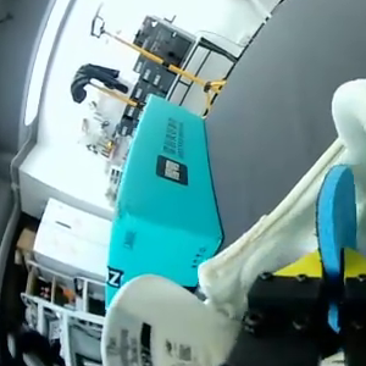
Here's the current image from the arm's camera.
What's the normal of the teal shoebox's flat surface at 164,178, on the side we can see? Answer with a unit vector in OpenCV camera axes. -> (0.37, -0.73, -0.57)
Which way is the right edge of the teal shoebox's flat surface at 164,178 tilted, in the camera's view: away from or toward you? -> Away from me.
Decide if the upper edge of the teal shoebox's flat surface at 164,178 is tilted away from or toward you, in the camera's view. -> Away from me.
